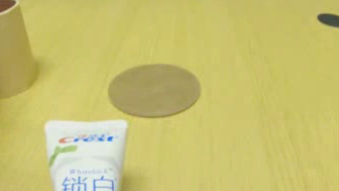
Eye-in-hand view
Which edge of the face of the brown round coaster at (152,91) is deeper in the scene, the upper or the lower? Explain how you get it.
Normal (right, down, forward): x=-0.01, y=-0.77, z=-0.64
Result: Upper.

